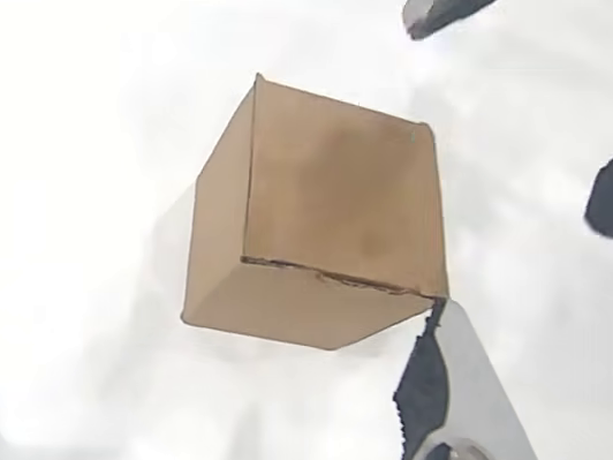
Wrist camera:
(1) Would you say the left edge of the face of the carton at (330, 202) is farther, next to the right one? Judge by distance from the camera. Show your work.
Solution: Normal (right, down, forward): (0.44, -0.39, -0.81)
Result: nope
